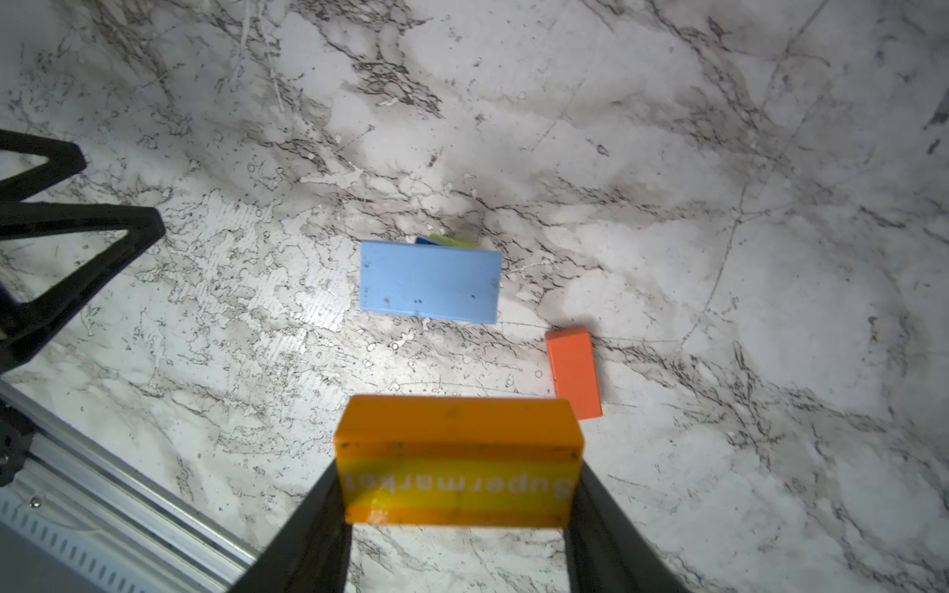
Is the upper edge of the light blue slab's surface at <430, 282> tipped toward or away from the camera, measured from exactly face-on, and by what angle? toward the camera by 8°
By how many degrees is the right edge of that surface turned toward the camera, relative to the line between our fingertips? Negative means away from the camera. 6
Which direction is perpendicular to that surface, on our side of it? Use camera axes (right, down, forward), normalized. x=-0.06, y=0.17, z=-0.98
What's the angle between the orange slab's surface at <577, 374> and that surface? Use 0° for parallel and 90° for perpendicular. 1°
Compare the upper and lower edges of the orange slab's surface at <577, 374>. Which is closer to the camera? the upper edge
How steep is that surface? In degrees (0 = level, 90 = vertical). 1°
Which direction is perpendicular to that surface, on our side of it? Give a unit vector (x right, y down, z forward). x=-0.07, y=0.19, z=-0.98
